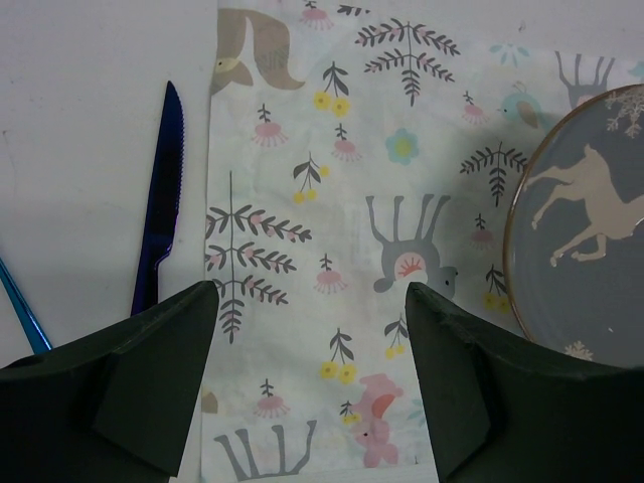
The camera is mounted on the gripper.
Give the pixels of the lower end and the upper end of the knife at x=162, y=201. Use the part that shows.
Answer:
x=145, y=315 and x=180, y=85
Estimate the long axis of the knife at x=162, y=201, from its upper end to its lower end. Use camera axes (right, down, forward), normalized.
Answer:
x=-0.14, y=0.99, z=-0.03
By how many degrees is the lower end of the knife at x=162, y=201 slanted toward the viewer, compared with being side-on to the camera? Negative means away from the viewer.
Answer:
4
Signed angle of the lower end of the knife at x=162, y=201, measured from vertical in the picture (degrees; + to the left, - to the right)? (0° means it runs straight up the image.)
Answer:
9
